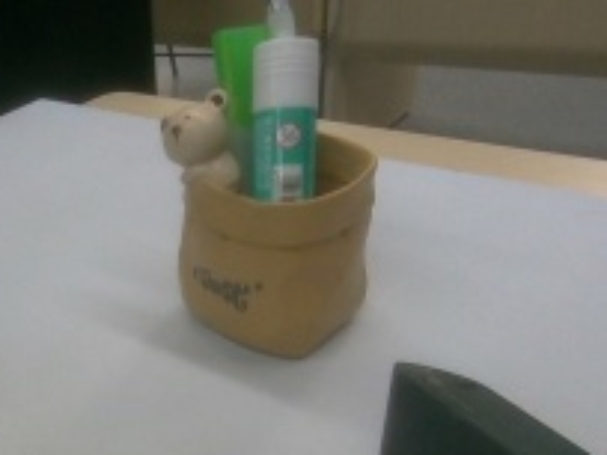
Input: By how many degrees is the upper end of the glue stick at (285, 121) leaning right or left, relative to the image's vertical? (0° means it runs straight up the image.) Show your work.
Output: Ends: upper (286, 36); lower (284, 201)
Result: Right by 1 degree
